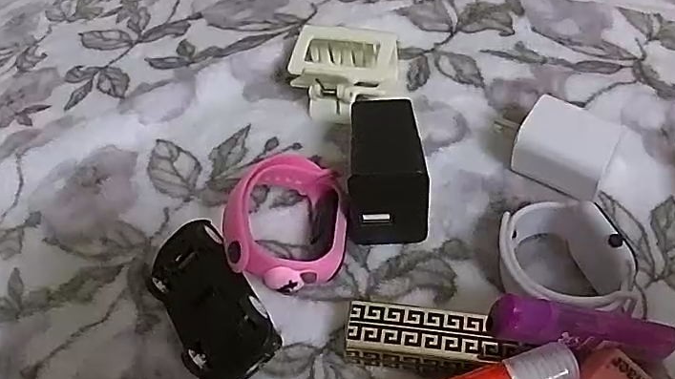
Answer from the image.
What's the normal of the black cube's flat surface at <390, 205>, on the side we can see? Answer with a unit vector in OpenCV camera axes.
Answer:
(-0.01, 0.67, -0.74)
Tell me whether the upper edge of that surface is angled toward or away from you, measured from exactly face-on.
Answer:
Toward me
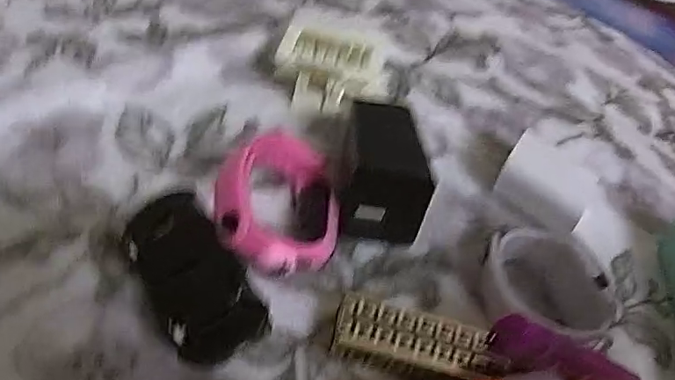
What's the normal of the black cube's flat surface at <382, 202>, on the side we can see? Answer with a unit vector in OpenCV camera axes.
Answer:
(0.02, 0.67, -0.75)
